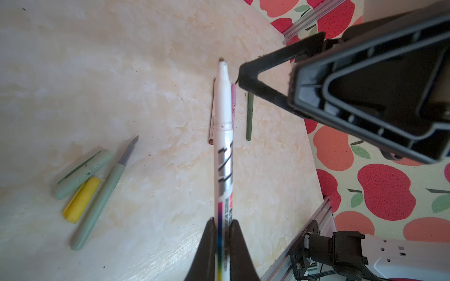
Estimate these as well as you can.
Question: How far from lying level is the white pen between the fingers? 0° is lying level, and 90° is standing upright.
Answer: 18 degrees

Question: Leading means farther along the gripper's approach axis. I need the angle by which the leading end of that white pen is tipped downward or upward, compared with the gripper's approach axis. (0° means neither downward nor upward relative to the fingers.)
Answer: Upward by 71 degrees

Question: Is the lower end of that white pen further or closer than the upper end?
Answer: Further

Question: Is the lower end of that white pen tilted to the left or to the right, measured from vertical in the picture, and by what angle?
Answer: 0 degrees

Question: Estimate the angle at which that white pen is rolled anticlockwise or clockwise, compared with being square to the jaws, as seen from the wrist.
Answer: 0 degrees

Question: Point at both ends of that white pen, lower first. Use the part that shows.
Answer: (223, 280) and (223, 57)

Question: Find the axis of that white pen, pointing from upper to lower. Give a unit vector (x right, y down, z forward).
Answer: x=0.00, y=0.99, z=0.16

